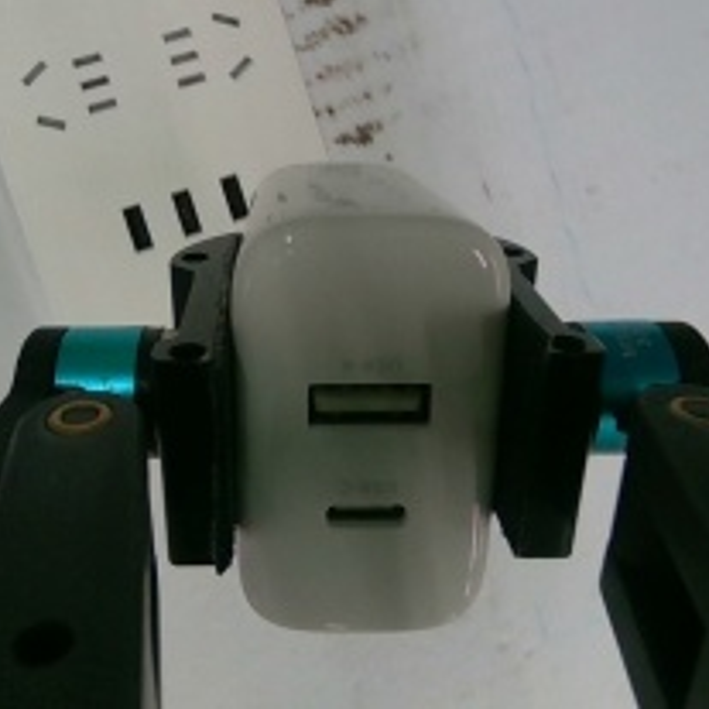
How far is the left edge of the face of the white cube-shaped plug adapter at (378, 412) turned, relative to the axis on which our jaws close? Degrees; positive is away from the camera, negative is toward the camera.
0
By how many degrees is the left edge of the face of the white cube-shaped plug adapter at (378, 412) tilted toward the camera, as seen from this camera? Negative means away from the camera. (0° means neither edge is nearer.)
9
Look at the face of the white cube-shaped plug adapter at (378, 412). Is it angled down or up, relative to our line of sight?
Down
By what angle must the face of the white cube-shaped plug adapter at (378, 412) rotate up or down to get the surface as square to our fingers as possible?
Turn it 5° down
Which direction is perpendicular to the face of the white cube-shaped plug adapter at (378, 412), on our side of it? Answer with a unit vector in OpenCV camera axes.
x=0.11, y=0.29, z=-0.95
